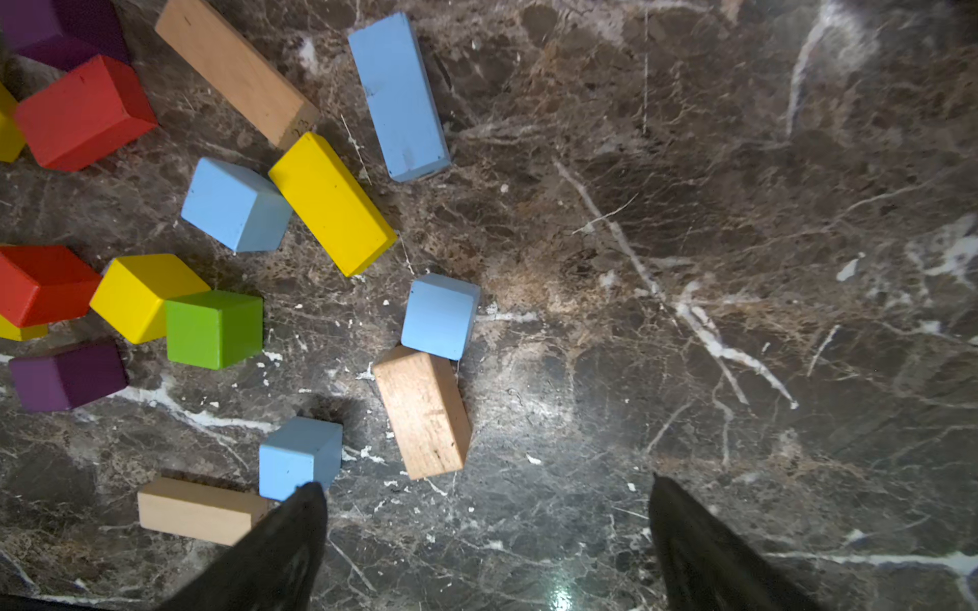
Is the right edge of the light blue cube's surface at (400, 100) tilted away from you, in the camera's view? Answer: No.
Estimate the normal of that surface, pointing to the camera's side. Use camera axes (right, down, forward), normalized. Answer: x=-0.08, y=0.19, z=-0.98
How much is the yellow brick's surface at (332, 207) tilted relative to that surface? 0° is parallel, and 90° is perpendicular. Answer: 0 deg.
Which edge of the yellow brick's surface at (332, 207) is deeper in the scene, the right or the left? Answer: Left.
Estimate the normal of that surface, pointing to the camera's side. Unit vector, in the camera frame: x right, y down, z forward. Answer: x=-0.08, y=0.19, z=-0.98
